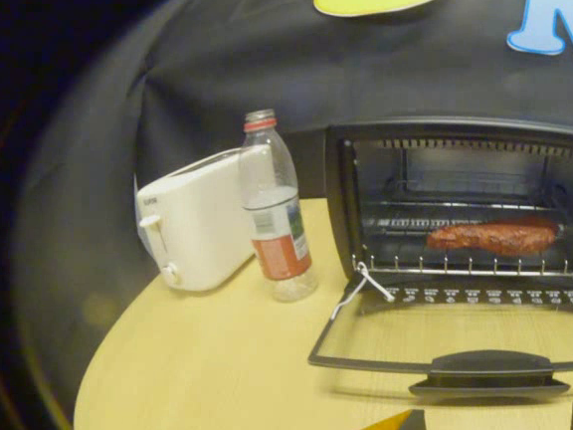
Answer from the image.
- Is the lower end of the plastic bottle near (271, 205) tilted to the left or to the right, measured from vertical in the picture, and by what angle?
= 11° right
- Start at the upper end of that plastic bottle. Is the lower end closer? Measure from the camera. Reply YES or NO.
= NO
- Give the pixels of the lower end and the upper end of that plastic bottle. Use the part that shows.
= (297, 299) and (260, 110)
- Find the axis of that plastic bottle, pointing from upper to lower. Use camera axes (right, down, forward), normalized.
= [0.21, 0.94, 0.27]
